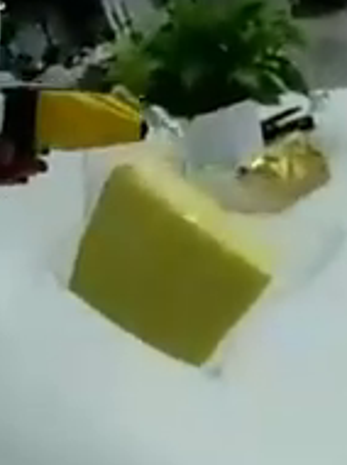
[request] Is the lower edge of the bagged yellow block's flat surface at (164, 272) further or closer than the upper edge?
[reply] further
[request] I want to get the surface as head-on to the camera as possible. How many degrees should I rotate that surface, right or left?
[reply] turn it 21 degrees right
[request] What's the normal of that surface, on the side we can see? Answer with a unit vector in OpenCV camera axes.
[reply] [-0.33, 0.22, -0.92]
